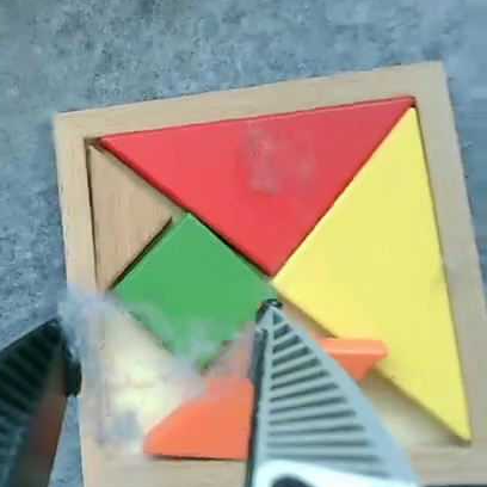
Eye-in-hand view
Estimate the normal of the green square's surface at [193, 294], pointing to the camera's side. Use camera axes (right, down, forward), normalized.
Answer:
x=0.12, y=-0.09, z=-0.99
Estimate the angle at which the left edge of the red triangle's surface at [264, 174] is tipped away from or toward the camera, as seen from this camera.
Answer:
9 degrees toward.
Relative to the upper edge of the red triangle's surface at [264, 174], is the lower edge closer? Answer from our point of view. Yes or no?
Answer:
Yes.
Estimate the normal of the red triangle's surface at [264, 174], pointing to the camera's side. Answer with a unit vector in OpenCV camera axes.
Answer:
x=0.13, y=-0.11, z=-0.99
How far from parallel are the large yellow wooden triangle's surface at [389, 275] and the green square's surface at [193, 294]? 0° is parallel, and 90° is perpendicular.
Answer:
1 degree.
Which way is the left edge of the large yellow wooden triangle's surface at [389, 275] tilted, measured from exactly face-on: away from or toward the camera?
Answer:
Toward.
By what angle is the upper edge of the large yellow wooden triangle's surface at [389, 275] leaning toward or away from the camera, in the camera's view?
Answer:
3 degrees away.
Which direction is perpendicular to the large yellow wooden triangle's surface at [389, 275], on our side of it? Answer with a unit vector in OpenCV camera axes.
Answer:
x=0.14, y=-0.11, z=-0.99
